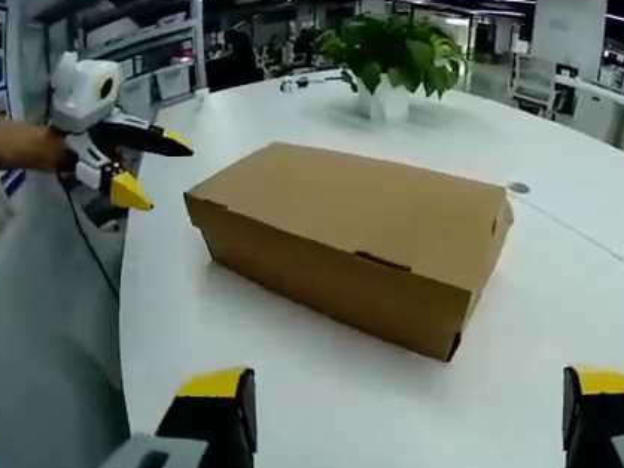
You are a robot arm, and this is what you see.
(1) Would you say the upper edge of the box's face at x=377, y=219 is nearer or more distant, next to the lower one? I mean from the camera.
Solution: More distant
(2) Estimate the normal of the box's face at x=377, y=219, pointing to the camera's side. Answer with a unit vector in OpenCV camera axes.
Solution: [-0.13, -0.81, -0.58]
